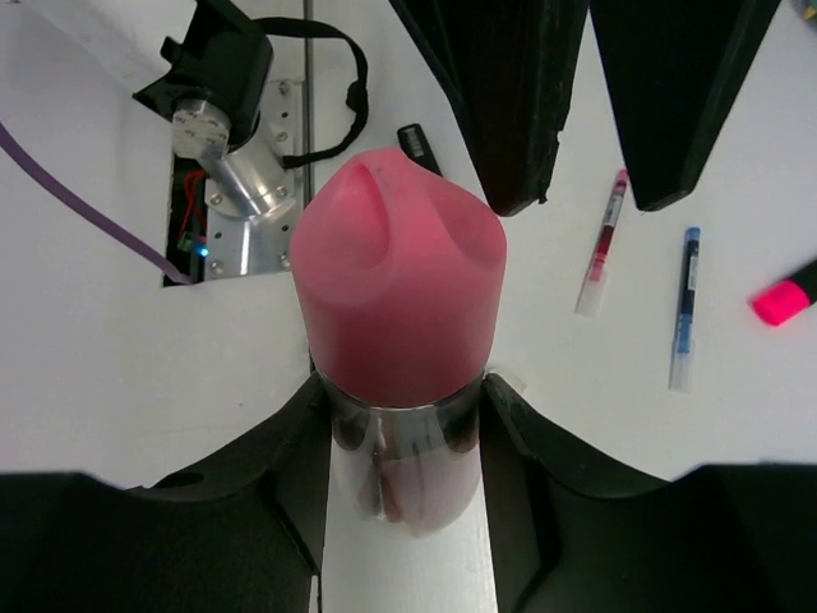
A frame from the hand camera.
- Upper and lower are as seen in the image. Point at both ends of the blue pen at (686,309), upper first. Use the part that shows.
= (693,227) and (679,390)
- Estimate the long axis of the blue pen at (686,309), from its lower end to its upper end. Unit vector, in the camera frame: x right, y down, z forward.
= [0.21, -0.95, 0.24]
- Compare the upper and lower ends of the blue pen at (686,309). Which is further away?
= The upper end.
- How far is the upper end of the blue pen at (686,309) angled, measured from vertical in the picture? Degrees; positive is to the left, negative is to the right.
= -5
